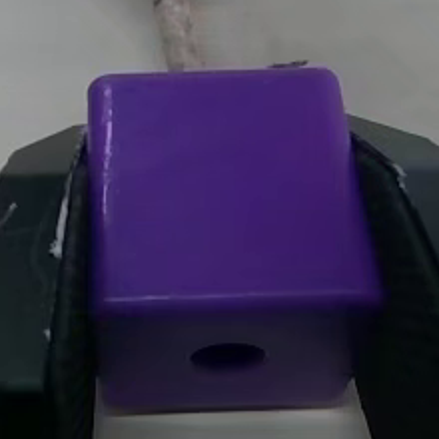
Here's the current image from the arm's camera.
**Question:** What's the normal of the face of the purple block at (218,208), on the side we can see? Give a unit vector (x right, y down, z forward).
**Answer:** x=0.07, y=-0.46, z=-0.88

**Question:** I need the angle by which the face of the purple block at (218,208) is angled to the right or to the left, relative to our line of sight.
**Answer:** Right by 5 degrees

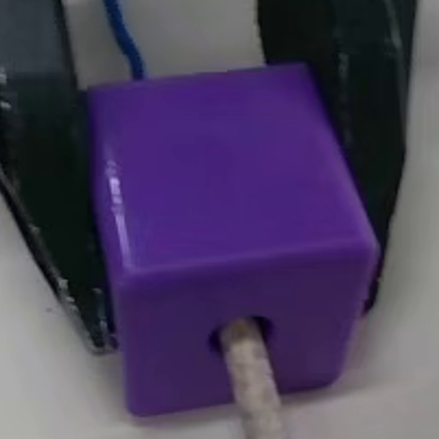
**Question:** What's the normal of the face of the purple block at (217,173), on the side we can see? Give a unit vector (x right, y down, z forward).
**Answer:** x=0.01, y=-0.66, z=-0.75

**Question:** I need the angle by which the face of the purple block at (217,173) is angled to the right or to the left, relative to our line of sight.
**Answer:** 0 degrees

